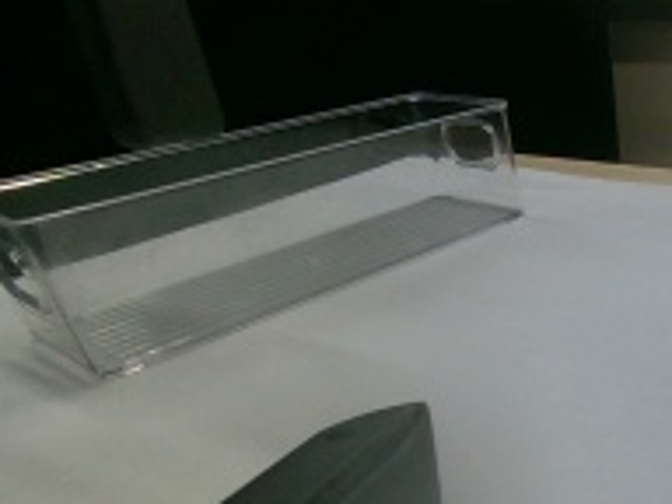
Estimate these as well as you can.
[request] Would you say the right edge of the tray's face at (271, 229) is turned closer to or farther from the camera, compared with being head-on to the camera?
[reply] farther
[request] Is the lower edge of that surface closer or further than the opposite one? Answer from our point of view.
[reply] further
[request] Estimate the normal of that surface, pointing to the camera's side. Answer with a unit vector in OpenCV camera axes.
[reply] (0.50, 0.17, -0.85)
